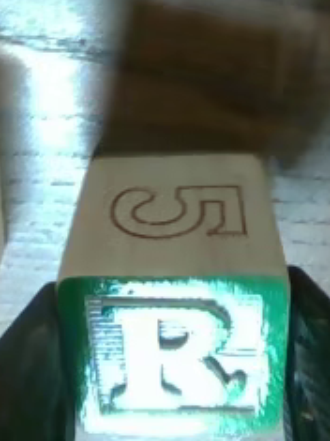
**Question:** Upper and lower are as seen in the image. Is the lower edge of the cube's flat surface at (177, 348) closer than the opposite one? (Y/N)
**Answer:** N

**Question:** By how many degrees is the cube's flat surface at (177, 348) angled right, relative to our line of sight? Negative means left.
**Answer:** 0

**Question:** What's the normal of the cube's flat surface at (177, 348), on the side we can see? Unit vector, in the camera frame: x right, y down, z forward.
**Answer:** x=-0.01, y=0.49, z=-0.87

